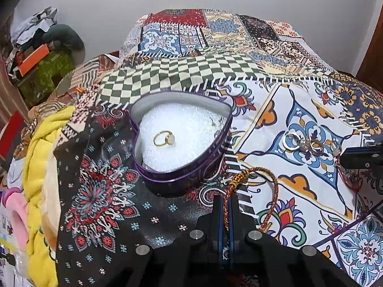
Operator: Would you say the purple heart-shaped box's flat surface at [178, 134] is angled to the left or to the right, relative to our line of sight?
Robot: left
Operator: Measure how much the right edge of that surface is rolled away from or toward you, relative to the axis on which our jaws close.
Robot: 0°
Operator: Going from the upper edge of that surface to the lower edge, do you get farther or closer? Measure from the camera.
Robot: closer
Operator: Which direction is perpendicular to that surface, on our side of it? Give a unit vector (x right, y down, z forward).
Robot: x=-0.14, y=-0.63, z=-0.76
